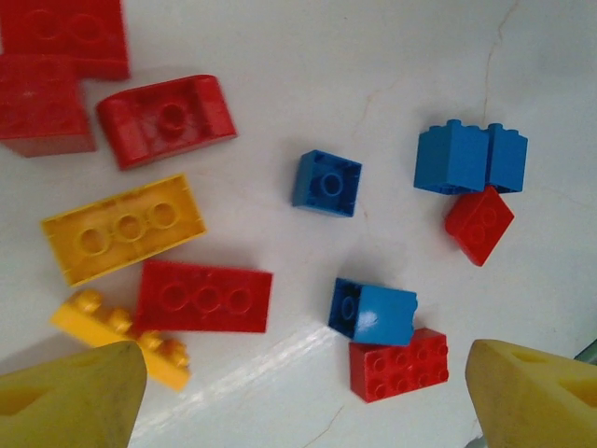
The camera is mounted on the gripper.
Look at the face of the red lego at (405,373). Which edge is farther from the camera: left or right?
Right

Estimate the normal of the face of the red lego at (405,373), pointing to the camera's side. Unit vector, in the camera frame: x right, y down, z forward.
[0.36, -0.04, -0.93]

